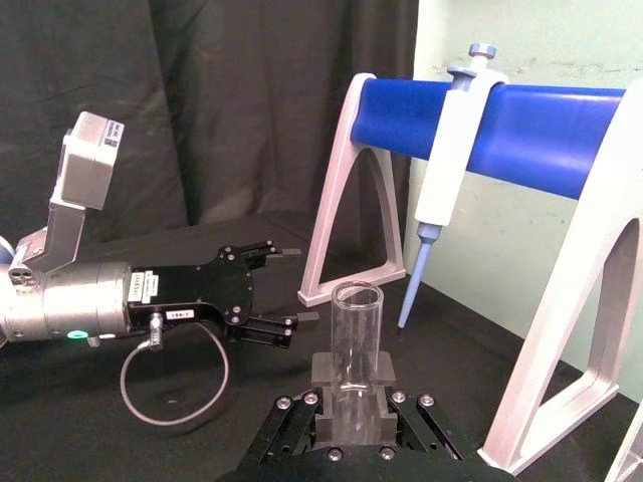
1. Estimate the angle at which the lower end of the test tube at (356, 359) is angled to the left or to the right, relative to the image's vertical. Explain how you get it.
Ends: lower (354, 445); upper (357, 281)
Result: 1° left
